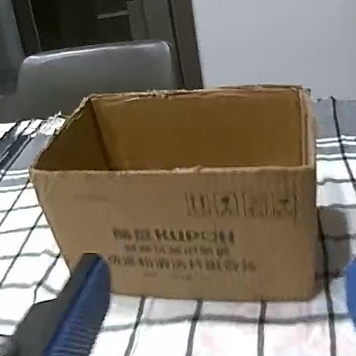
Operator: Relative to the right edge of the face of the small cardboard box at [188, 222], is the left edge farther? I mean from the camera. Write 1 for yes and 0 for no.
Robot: 1
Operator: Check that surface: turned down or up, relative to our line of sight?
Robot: down
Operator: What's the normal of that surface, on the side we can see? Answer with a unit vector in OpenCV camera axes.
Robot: (-0.21, 0.59, -0.78)
